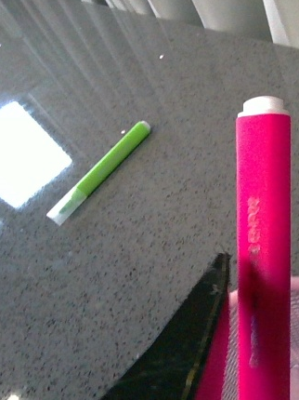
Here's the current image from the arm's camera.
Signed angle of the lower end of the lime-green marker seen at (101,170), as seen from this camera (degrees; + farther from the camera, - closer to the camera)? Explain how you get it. Ends: lower (52,220); upper (147,123)
Axis, upper to lower (right, down, forward): (-0.63, 0.75, -0.21)
Result: -11
